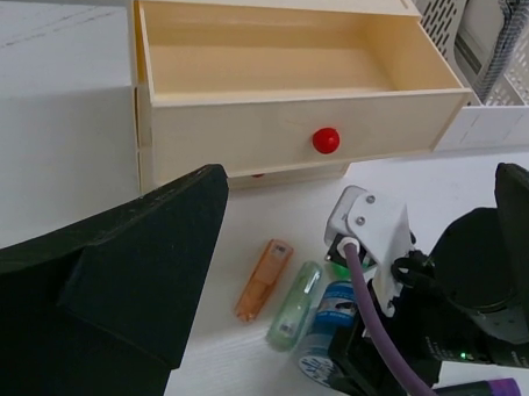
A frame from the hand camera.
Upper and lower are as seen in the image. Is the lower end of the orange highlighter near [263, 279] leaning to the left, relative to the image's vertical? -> yes
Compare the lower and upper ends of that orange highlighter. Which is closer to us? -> the lower end
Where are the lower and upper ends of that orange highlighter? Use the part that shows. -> [242, 320] and [283, 241]
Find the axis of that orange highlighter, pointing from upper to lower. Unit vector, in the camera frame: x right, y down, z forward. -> x=-0.43, y=0.75, z=-0.51
